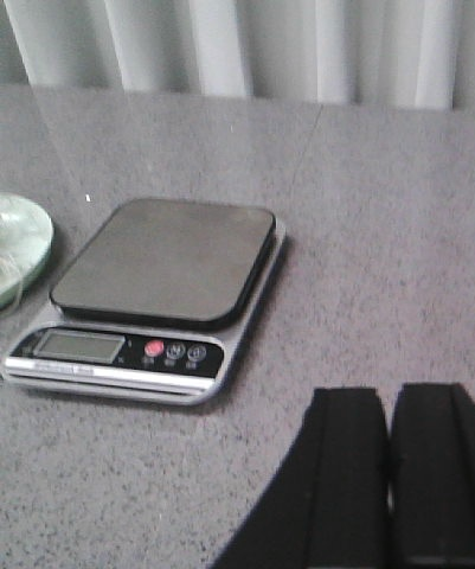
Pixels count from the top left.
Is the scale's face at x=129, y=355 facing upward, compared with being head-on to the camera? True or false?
True
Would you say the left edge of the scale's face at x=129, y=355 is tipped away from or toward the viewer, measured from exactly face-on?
Away from the viewer
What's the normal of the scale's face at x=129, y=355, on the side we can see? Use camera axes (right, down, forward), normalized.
[-0.16, -0.68, -0.72]
